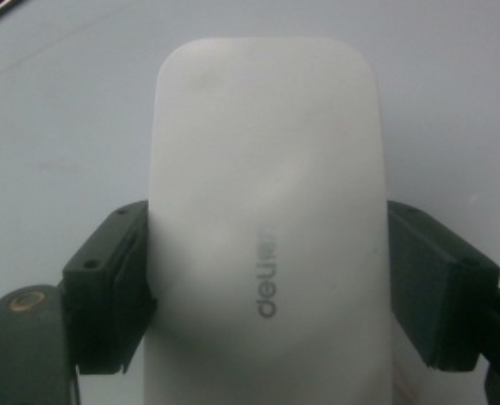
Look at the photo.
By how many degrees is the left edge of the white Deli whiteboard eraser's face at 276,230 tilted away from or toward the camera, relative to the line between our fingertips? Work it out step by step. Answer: Normal (right, down, forward): (0.01, -0.19, -0.98)
Line between the fingertips: (1.00, 0.00, 0.06)
Result: 3 deg away
